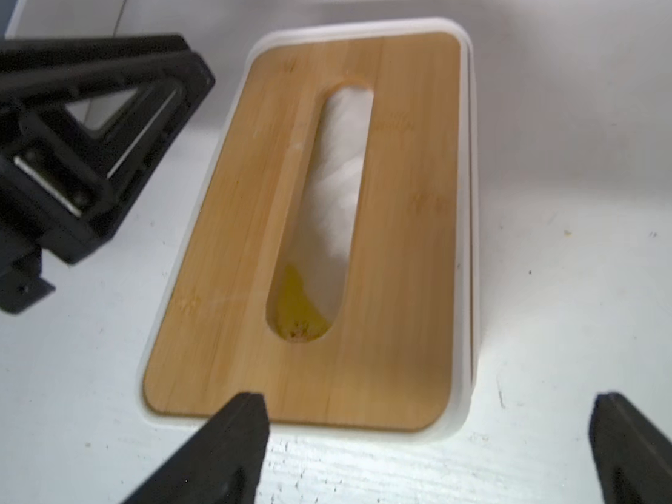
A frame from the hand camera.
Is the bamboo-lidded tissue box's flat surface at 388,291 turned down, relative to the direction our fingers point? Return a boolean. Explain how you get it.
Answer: Normal (right, down, forward): (-0.37, -0.14, -0.92)
Fingers: (0.18, -0.58, 0.79)
Result: False
